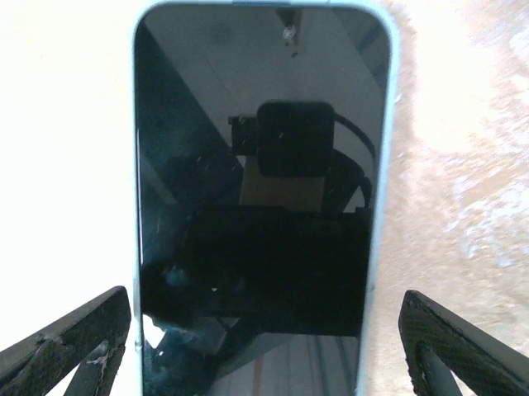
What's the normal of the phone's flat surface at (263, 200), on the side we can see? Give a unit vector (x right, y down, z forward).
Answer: x=0.00, y=0.08, z=-1.00
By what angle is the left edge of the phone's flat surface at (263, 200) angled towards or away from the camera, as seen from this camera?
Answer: 0 degrees
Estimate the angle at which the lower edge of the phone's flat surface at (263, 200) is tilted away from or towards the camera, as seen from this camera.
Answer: away from the camera by 5 degrees
